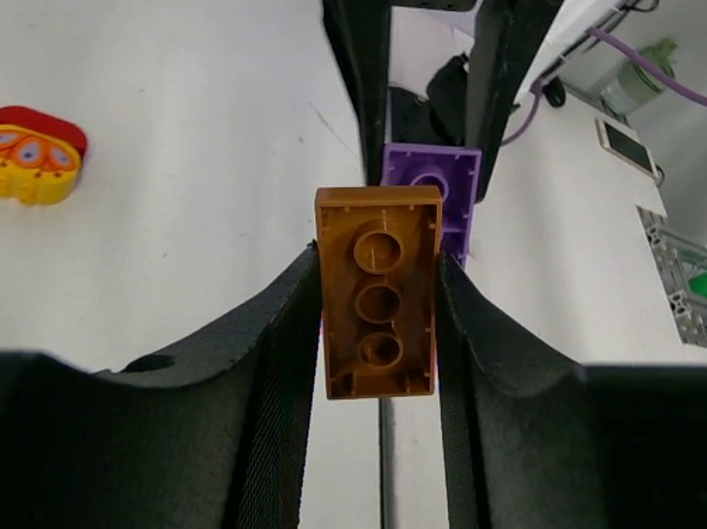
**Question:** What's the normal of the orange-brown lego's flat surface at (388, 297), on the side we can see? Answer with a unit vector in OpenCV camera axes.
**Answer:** [-0.01, 0.49, -0.87]

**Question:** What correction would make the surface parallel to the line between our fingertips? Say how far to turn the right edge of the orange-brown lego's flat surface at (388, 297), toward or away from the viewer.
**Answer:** Turn it 5 degrees toward the viewer

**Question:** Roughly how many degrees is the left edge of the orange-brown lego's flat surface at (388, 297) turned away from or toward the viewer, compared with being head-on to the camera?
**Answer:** 3 degrees toward

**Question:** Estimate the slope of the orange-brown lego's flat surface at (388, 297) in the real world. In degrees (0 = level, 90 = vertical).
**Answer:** 62 degrees

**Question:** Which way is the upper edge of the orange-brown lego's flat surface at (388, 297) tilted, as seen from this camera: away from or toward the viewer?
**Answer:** Toward

